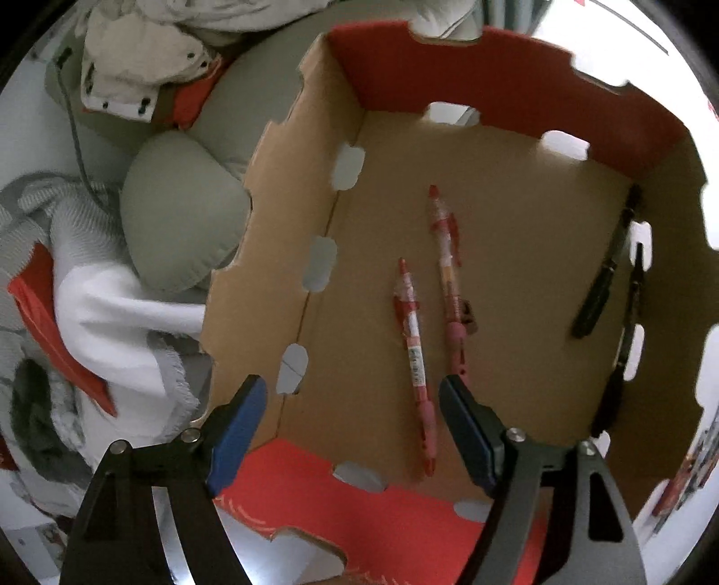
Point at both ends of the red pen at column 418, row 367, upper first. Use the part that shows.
column 396, row 259 and column 433, row 475
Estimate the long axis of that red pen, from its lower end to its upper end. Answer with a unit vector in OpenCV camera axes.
[-0.18, -0.97, 0.17]
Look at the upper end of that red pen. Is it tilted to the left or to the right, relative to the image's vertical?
left
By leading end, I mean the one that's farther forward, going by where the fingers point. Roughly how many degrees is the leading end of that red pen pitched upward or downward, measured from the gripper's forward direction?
up by 67°
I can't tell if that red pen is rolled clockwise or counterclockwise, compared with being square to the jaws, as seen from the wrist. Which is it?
CCW
